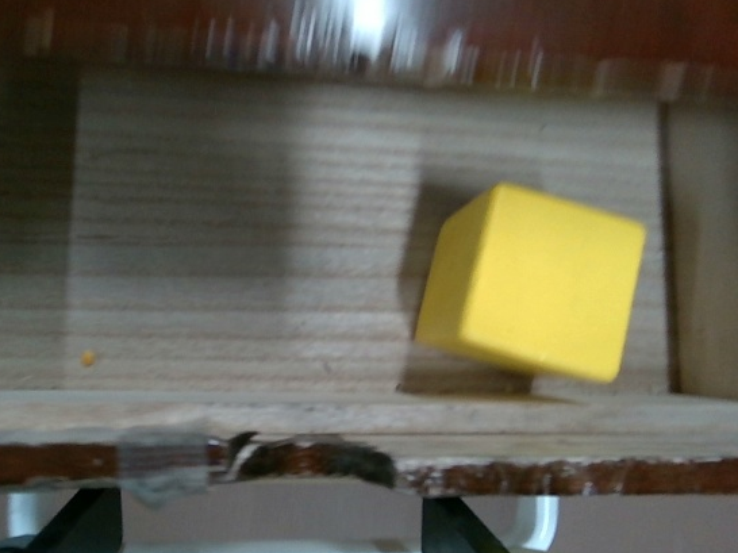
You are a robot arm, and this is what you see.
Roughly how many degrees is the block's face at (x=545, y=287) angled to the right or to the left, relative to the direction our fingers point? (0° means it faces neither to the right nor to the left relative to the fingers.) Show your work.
Normal (right, down, forward): x=0.20, y=-0.15, z=-0.97
Fingers: x=-0.11, y=-0.03, z=0.99
Result: Right by 6°.
